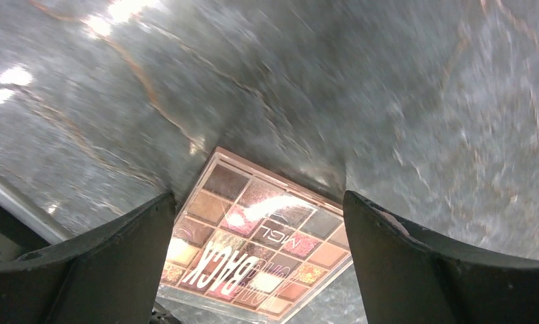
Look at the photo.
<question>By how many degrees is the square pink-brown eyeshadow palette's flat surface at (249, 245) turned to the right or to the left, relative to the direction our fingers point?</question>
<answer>right by 3 degrees</answer>
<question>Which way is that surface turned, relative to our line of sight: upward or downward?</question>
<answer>down</answer>
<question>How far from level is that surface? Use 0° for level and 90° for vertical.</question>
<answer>1 degree</answer>
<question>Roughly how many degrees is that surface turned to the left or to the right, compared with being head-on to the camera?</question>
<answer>right by 2 degrees</answer>
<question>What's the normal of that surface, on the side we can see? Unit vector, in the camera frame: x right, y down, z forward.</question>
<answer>[0.07, 0.53, -0.85]</answer>
